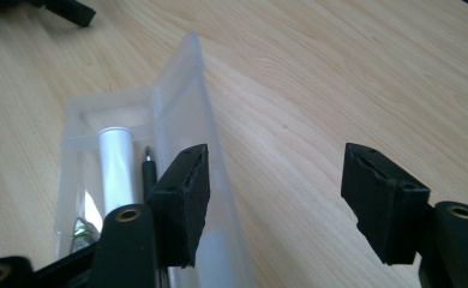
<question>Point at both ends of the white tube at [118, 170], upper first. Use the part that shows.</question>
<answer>[114, 127] and [121, 213]</answer>
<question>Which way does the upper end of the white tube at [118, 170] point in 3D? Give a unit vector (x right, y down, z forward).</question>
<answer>(-0.25, -0.87, 0.41)</answer>
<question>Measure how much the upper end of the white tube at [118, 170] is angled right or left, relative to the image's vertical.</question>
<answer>5° left</answer>
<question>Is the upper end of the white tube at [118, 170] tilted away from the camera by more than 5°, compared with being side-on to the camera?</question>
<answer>yes</answer>
